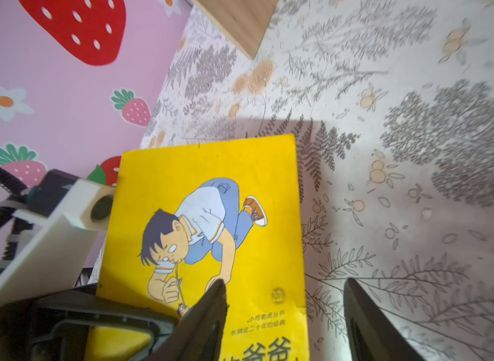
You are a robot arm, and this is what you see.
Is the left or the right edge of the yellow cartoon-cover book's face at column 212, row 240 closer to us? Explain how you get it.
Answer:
Normal (right, down, forward): (-0.24, -0.25, -0.94)
Result: Right
